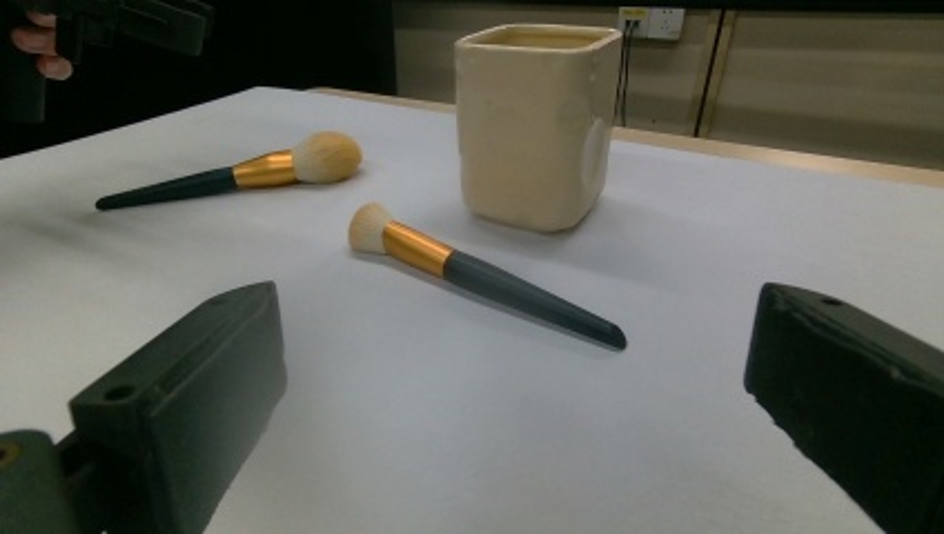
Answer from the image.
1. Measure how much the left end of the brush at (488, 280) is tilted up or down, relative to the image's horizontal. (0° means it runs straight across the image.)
24° up.
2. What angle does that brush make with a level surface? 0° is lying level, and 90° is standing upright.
5°.
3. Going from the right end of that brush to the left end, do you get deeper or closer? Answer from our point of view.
Deeper.
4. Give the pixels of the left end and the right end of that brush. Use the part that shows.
(352, 220) and (627, 342)
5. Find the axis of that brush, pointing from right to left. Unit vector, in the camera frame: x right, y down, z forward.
x=-0.82, y=-0.36, z=0.45
